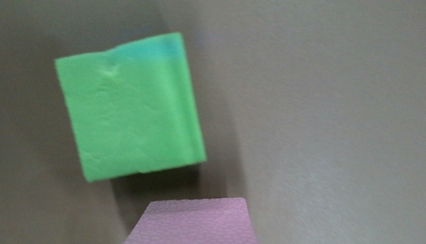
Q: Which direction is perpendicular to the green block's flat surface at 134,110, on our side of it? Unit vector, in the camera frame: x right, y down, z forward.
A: [0.02, 0.02, -1.00]
